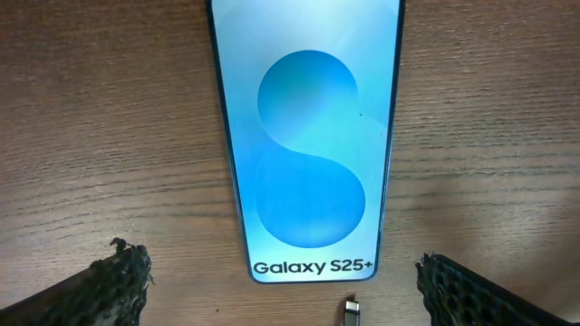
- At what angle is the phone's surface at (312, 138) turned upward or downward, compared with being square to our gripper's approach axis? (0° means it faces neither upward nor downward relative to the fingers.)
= 0 degrees.
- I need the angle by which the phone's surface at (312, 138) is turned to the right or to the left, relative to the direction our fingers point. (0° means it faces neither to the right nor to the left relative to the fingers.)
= 0 degrees.
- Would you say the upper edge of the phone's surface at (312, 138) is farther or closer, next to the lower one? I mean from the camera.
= Closer.
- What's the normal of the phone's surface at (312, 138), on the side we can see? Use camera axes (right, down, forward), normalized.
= [-0.01, 0.43, -0.90]
